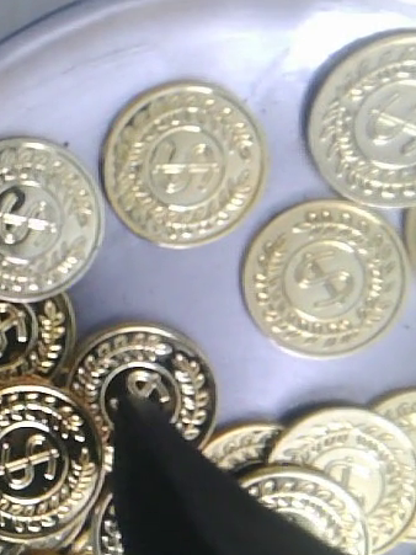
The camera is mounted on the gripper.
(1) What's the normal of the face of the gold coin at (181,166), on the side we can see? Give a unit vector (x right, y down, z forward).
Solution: [0.26, 0.16, -0.95]
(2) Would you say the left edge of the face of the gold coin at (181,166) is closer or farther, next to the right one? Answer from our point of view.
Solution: Closer
